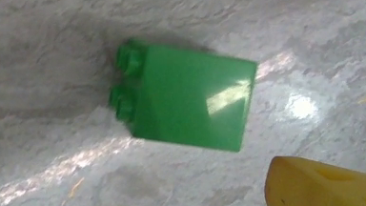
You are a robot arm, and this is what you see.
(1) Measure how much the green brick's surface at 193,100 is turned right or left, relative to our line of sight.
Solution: right by 19 degrees
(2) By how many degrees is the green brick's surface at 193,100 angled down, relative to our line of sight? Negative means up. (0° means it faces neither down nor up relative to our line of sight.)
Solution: 13
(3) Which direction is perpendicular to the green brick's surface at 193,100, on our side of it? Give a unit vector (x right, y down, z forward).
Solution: (0.29, 0.22, -0.93)
